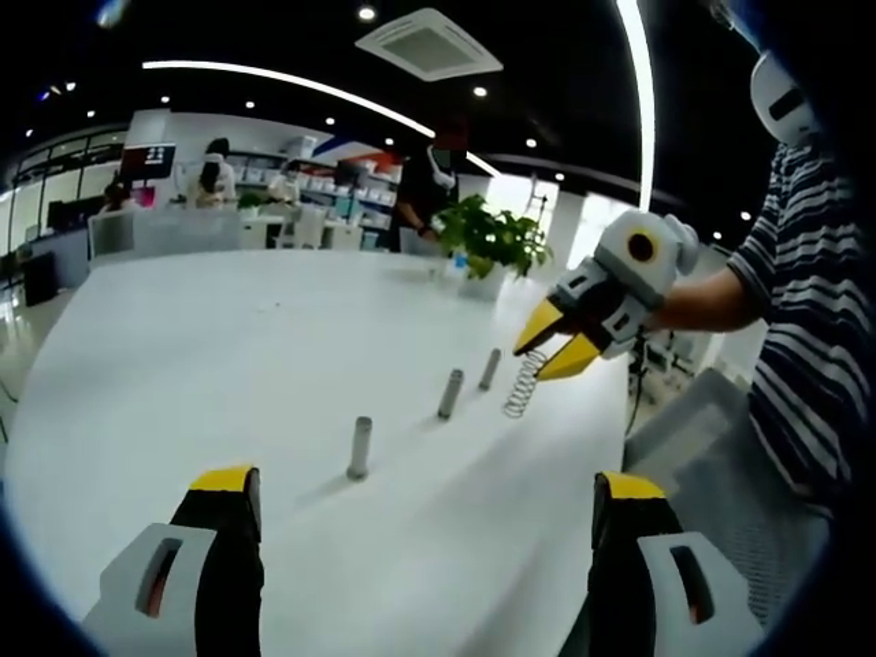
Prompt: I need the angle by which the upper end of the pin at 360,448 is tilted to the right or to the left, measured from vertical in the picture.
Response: 8 deg to the right.

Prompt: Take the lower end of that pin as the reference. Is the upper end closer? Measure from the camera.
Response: Yes.

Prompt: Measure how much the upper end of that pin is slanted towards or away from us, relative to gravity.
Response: 1 deg towards us.

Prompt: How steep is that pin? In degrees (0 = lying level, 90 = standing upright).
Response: 89 deg.

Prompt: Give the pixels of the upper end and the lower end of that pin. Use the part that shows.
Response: 365,416 and 356,480

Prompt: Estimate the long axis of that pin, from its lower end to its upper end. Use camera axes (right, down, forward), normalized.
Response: (0.25, -0.91, -0.34)

